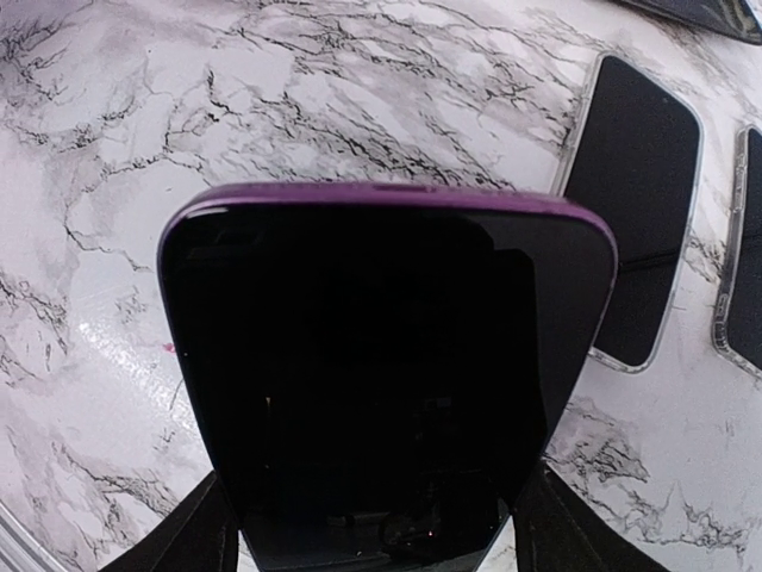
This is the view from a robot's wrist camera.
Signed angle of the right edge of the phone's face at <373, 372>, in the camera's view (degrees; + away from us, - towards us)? 6
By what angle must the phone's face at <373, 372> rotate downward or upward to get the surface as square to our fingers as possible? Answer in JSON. {"turn": "down", "degrees": 1}
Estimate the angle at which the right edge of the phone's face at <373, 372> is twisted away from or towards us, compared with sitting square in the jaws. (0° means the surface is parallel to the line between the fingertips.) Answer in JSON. {"direction": "away", "degrees": 4}
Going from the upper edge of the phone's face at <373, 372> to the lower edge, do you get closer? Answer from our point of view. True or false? False.
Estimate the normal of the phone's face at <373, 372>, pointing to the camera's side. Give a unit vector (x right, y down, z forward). x=0.10, y=0.43, z=-0.90
